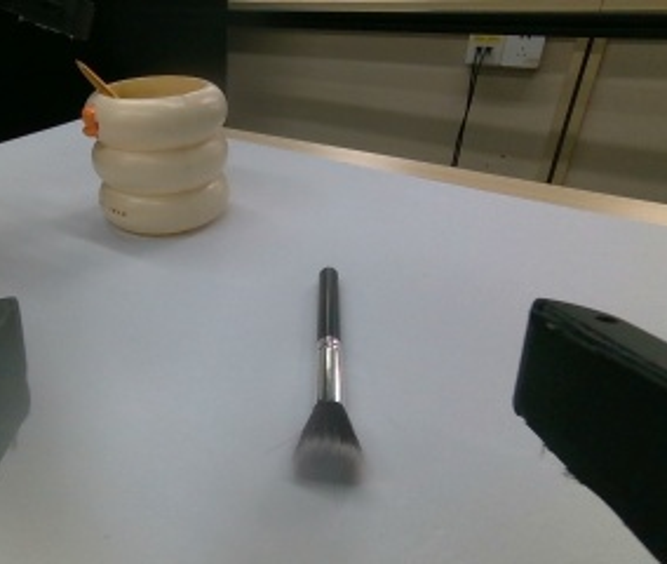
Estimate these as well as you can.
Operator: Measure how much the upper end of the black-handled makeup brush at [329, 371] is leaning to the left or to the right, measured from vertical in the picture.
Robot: 0 degrees
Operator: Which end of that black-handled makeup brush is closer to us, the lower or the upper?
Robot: Lower
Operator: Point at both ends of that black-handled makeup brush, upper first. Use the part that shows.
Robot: [329, 269] and [329, 481]
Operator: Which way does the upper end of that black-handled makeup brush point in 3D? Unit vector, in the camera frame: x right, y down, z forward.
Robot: [-0.01, -0.49, 0.87]
